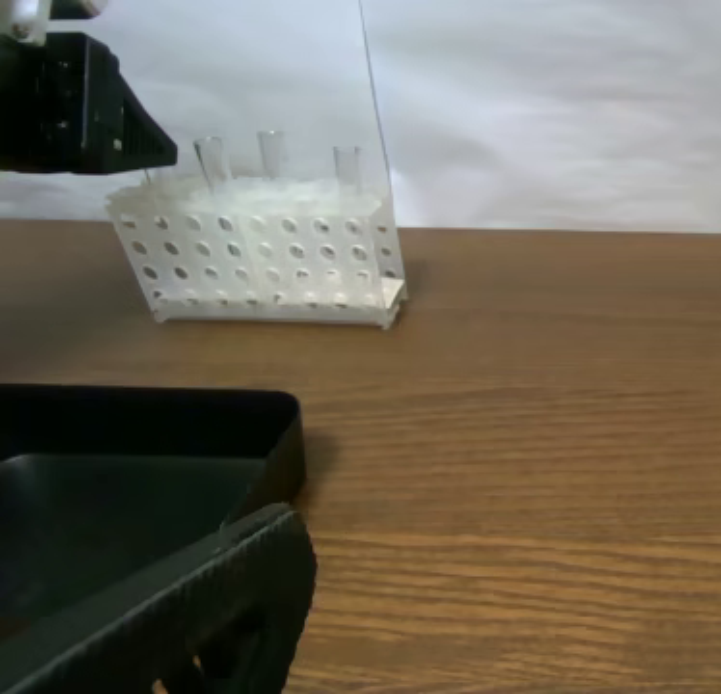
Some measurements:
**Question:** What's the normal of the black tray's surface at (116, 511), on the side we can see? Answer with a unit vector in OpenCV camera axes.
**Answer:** (-0.19, -0.83, -0.53)

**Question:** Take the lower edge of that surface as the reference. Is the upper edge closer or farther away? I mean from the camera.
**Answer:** Farther away

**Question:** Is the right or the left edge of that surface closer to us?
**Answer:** The right edge

